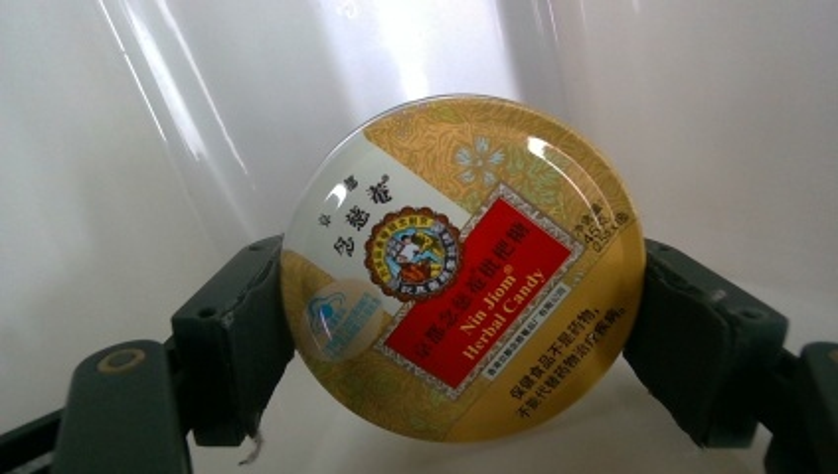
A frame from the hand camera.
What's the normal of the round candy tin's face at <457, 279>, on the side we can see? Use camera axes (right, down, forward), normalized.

(0.01, 0.27, -0.96)

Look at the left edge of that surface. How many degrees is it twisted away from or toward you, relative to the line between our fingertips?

0°.

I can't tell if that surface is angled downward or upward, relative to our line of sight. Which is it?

Downward.

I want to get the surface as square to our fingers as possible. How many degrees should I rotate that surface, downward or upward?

Turn it downward by 3°.

